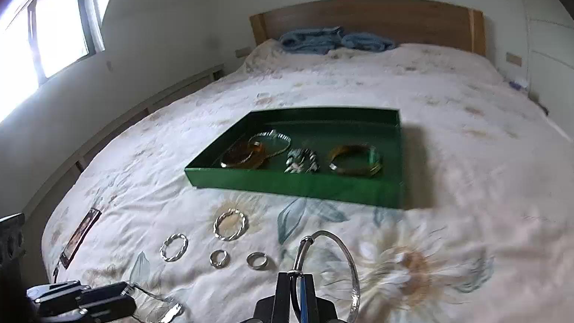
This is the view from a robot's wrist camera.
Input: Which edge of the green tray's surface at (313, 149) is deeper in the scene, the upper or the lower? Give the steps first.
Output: Normal (right, down, forward): [-0.18, -0.86, -0.48]
Result: upper
